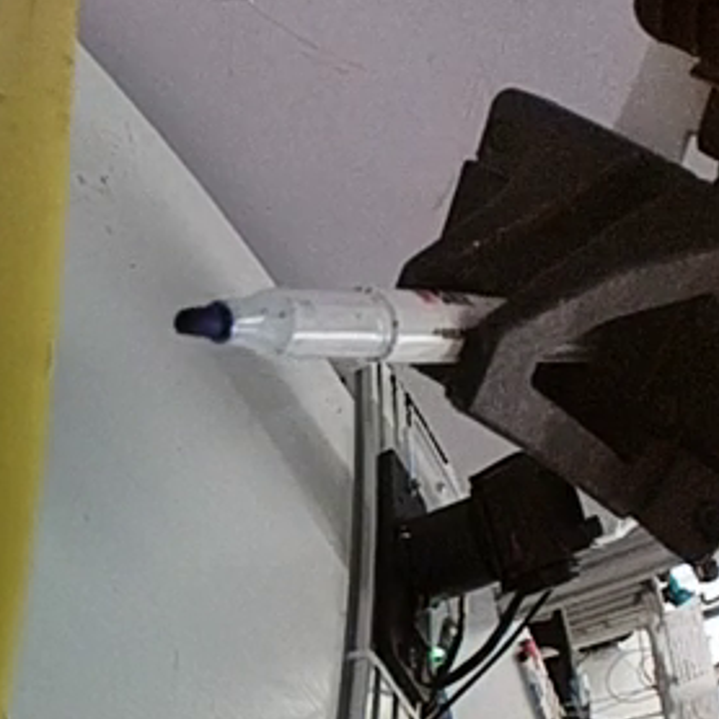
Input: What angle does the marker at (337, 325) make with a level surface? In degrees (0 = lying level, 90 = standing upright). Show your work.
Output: Ends: right (501, 330); left (174, 323)
Axis, left to right (right, down, forward): (0.61, -0.02, 0.79)
Up: (0.87, -0.42, -0.27)
Result: 19 deg
